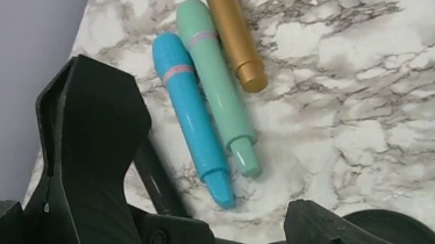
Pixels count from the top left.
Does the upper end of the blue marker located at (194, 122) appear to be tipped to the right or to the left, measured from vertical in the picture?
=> To the left
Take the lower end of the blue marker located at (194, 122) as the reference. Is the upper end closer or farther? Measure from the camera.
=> Farther
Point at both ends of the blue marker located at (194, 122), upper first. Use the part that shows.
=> (162, 33) and (226, 209)
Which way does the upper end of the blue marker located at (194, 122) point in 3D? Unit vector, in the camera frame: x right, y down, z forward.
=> (-0.31, -0.78, 0.53)
